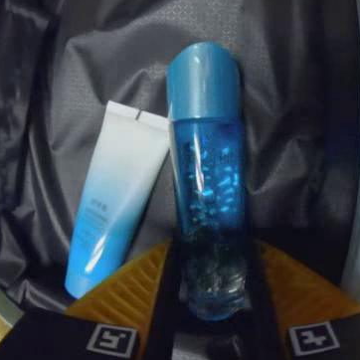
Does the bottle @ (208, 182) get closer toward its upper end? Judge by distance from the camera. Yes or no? Yes.
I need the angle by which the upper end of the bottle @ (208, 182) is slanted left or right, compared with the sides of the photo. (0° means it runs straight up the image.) Left by 5°.
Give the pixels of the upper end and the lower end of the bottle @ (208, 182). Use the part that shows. (197, 42) and (220, 320)
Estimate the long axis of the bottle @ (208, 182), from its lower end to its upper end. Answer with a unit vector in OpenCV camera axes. (-0.07, -0.99, -0.13)
